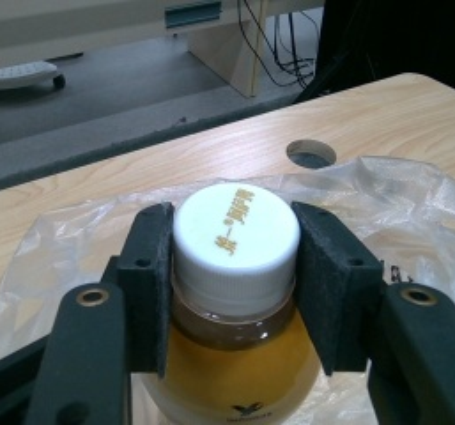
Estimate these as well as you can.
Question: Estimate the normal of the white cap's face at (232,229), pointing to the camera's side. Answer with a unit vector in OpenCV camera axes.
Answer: [0.09, -0.75, -0.66]

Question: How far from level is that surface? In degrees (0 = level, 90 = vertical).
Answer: 4 degrees

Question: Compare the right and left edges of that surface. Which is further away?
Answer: right

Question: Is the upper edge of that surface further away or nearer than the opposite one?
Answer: further away

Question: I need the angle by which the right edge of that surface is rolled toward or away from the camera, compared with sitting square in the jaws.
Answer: away by 2 degrees

